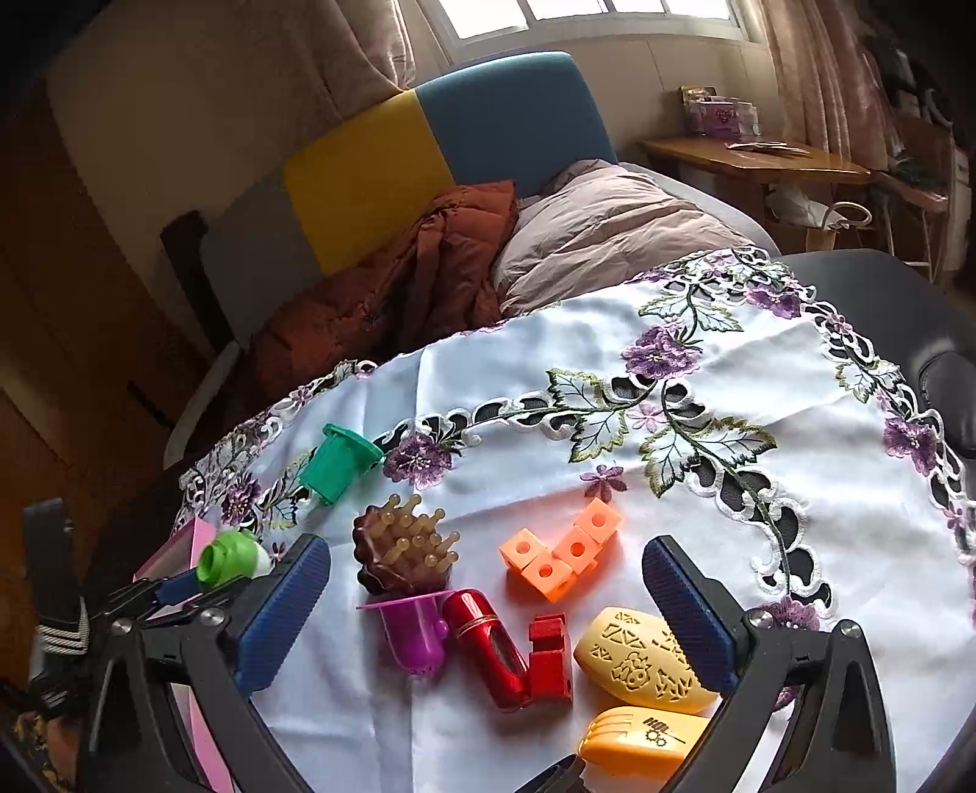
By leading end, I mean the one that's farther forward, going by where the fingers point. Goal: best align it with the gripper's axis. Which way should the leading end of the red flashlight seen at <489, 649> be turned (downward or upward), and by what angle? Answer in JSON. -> {"turn": "down", "degrees": 26}
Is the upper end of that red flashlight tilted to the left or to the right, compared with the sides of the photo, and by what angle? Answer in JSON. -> {"direction": "left", "degrees": 29}
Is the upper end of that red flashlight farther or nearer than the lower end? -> Farther
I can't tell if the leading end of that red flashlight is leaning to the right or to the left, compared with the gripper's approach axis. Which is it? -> Left
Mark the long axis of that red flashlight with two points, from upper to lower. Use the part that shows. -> <458, 590> and <522, 707>
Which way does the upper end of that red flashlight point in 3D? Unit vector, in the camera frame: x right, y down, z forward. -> (-0.44, -0.53, 0.72)
